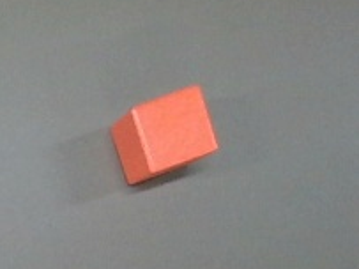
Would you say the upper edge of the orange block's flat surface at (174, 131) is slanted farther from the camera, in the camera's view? yes
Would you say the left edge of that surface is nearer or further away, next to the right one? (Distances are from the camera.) nearer
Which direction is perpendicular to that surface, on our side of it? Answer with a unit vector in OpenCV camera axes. x=0.37, y=-0.19, z=-0.91
